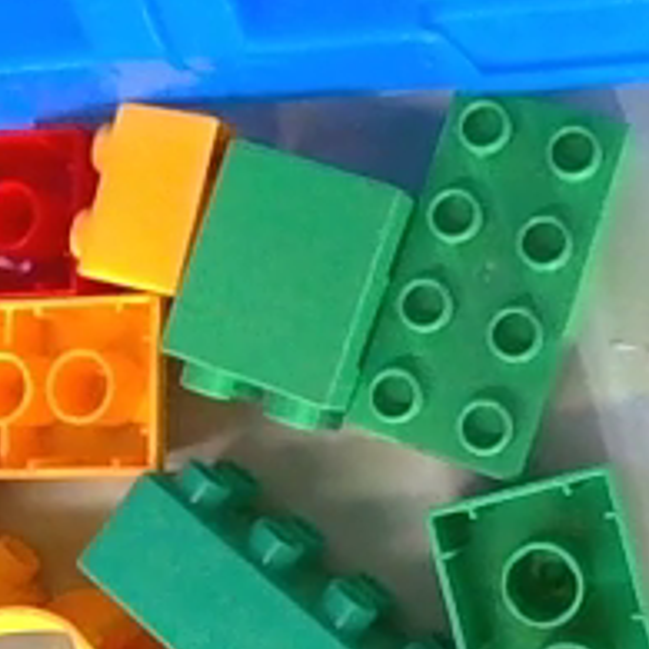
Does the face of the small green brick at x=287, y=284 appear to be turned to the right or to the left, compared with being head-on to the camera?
to the left
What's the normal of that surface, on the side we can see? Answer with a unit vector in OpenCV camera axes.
x=-0.28, y=-0.08, z=-0.95
